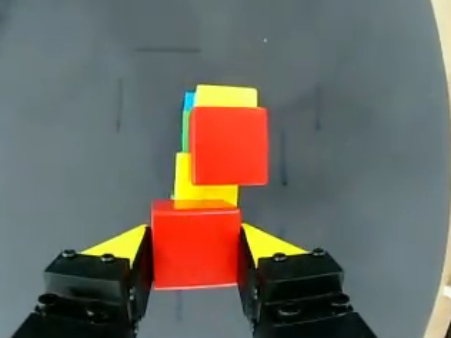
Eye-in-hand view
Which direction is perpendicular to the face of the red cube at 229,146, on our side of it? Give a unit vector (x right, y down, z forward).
(0.17, 0.04, -0.98)

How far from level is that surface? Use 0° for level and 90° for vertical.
1°

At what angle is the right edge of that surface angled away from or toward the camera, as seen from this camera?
away by 10°

